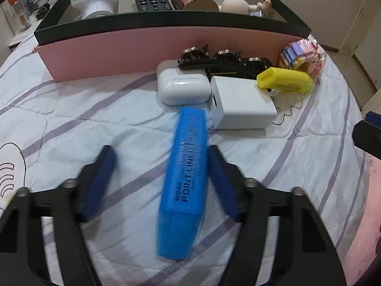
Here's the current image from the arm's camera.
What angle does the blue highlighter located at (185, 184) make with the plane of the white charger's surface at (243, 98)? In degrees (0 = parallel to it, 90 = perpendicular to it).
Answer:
3 degrees
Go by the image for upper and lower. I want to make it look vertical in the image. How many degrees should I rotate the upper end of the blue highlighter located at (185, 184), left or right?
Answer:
Turn it 8 degrees left
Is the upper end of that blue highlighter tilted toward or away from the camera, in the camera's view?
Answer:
Away
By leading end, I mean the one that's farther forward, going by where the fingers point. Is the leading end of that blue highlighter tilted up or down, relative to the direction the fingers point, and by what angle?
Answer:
38 degrees up
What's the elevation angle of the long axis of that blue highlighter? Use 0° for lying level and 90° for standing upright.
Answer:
2 degrees
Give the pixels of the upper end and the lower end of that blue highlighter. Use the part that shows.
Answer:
(193, 107) and (172, 259)
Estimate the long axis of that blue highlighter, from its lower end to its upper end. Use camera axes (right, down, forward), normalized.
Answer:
x=0.08, y=-0.90, z=0.42
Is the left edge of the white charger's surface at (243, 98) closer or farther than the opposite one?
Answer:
Closer
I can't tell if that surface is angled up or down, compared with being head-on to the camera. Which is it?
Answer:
Up
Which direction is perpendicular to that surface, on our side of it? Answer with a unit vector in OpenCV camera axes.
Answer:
x=0.19, y=-0.35, z=-0.92
